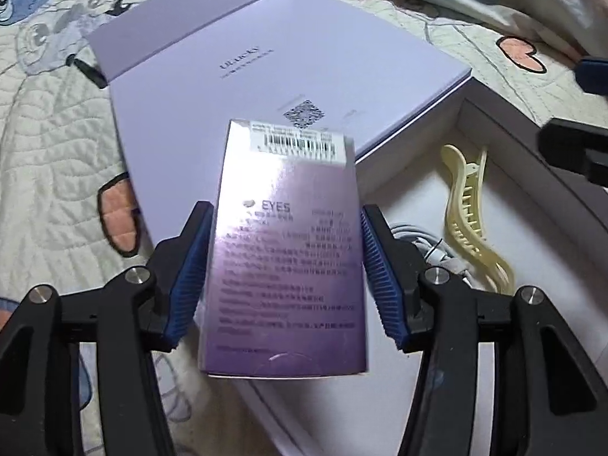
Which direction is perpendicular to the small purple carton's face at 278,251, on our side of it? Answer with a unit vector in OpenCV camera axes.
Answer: x=0.20, y=-0.41, z=-0.89
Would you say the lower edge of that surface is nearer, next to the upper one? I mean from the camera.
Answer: yes
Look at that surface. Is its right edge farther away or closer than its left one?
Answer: farther away
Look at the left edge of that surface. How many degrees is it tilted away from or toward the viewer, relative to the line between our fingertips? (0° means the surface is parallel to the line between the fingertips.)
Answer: 8 degrees toward
